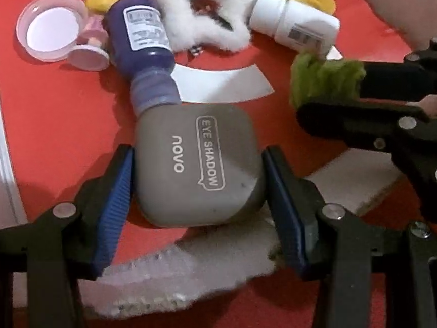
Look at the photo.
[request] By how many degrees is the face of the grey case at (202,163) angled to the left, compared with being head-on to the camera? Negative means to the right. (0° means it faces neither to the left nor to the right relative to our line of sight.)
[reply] -7
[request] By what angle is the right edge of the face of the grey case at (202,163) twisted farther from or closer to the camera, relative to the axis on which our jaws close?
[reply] farther by 5 degrees
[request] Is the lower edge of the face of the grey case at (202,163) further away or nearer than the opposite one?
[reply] nearer
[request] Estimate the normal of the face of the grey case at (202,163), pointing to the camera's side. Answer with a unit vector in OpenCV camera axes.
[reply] x=0.16, y=-0.38, z=-0.91
